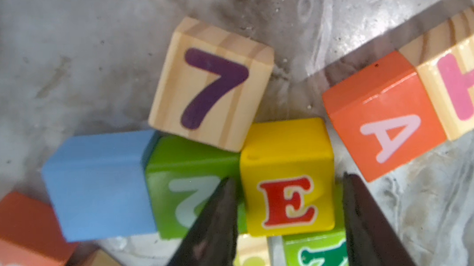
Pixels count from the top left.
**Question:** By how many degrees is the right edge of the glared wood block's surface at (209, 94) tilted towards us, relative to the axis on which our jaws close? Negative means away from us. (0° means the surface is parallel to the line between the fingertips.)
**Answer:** -3

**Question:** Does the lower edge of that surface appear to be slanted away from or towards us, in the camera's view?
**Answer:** away

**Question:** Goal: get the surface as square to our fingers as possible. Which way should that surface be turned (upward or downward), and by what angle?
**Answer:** turn it 10° down

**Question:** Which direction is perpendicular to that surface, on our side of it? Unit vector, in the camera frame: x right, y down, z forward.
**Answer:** x=-0.10, y=0.58, z=-0.81

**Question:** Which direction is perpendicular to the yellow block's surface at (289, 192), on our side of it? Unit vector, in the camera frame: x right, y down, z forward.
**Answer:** x=-0.13, y=0.57, z=-0.81

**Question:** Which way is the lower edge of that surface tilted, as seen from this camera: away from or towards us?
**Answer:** away

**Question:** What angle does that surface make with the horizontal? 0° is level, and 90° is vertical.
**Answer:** 3°

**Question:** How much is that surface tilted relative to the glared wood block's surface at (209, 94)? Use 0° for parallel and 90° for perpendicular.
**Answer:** 2°

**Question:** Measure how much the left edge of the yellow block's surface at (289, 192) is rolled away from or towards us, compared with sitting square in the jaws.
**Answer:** 2° towards

